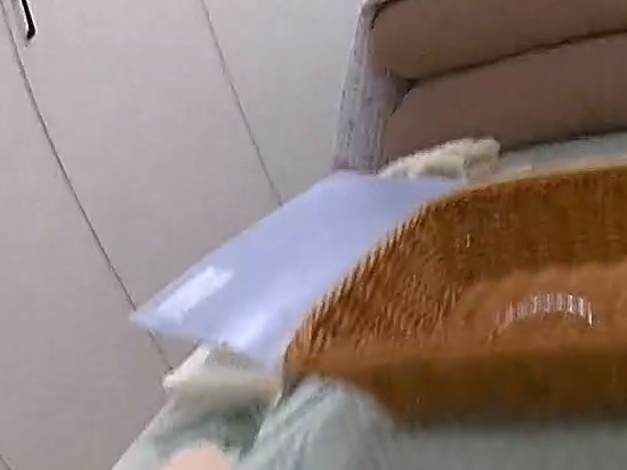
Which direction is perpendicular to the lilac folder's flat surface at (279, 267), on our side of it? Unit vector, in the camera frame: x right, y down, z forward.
[-0.21, -0.88, -0.42]

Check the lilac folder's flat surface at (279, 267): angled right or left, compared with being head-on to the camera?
left

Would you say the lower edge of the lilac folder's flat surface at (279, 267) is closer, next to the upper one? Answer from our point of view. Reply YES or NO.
YES

